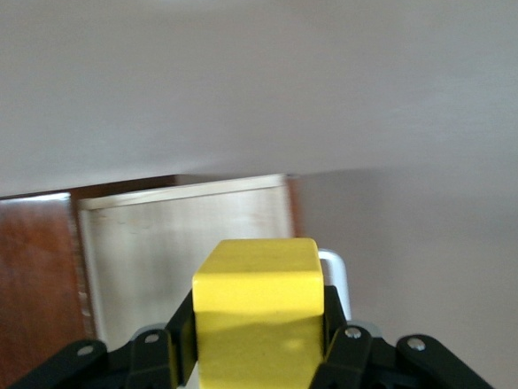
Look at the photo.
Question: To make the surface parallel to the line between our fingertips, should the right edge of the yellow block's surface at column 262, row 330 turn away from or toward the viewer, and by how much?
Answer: turn it 2 degrees away from the viewer

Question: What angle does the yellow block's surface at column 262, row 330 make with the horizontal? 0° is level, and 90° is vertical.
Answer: 6 degrees

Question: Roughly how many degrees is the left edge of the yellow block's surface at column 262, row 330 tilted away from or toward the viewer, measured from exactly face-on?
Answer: 5 degrees away from the viewer

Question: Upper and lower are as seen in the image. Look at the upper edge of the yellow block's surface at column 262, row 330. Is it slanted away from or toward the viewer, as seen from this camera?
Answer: toward the viewer

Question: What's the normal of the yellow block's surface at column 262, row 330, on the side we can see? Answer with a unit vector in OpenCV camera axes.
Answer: [-0.10, 0.07, -0.99]

